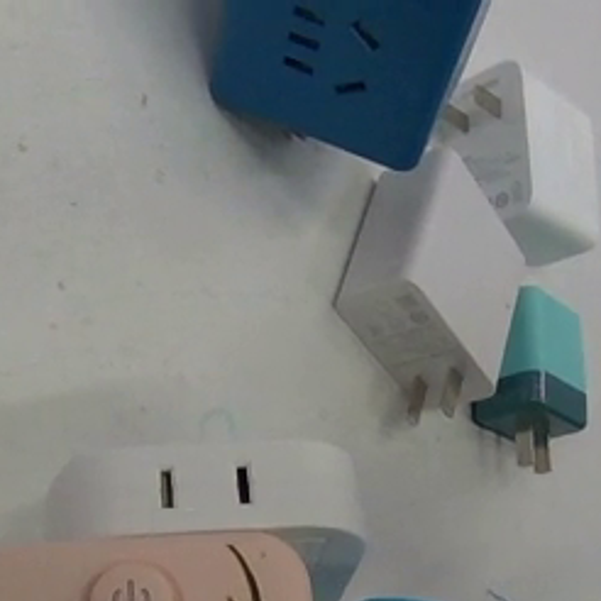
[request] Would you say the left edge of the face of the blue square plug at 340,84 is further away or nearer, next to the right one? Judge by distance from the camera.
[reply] Further away.
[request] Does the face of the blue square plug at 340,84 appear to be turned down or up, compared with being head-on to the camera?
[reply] Down.
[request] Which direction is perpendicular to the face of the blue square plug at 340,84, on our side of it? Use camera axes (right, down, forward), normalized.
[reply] [-0.32, 0.61, -0.72]
